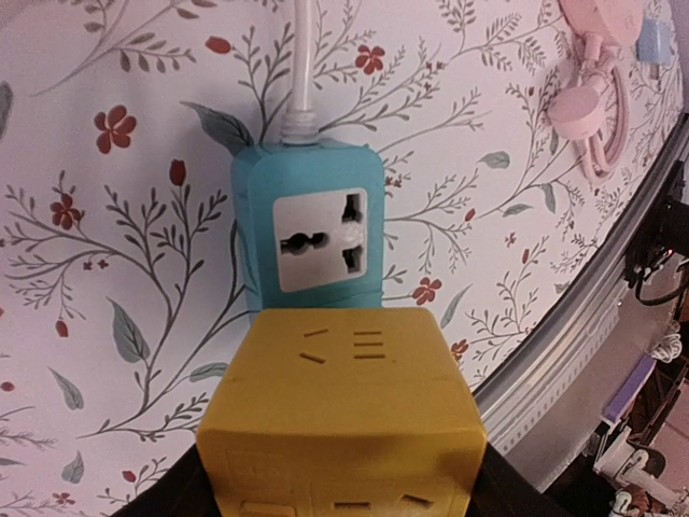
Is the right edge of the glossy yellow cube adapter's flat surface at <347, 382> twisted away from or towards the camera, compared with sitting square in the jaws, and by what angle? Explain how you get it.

Normal (right, down, forward): (-0.01, -0.96, -0.29)
Line between the fingertips: (1.00, 0.00, 0.01)
Result: towards the camera by 1°

